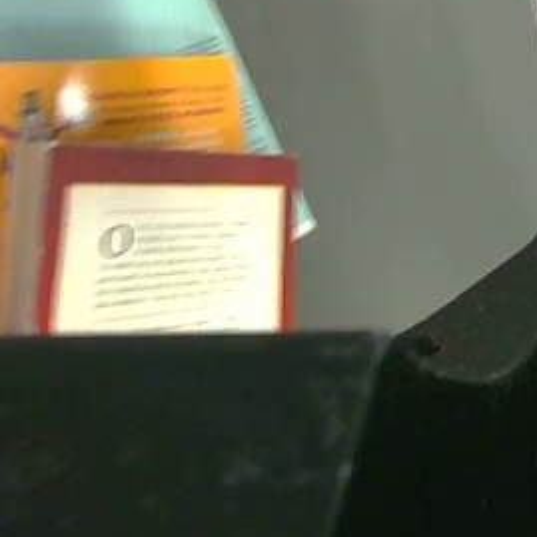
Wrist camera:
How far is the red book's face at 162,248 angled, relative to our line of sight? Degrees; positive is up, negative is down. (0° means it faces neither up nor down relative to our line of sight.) -3
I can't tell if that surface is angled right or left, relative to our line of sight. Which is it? Right.
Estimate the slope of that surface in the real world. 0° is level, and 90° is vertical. 5 degrees.
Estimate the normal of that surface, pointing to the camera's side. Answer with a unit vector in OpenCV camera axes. x=0.65, y=0.05, z=-0.76
